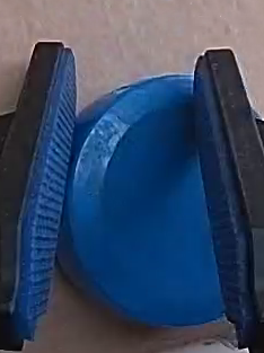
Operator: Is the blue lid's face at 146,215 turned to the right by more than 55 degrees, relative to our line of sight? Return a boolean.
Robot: false
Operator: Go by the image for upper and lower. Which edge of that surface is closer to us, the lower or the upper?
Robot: upper
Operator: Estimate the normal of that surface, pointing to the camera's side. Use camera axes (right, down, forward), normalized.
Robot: [0.51, 0.16, -0.84]
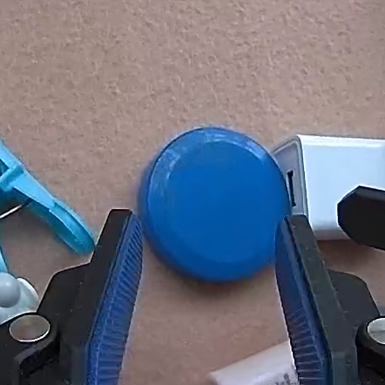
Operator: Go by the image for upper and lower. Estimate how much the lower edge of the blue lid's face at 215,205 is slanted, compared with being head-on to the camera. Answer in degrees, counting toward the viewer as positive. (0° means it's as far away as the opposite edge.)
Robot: 9
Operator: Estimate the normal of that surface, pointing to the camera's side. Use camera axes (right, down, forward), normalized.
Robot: [0.37, -0.17, -0.91]
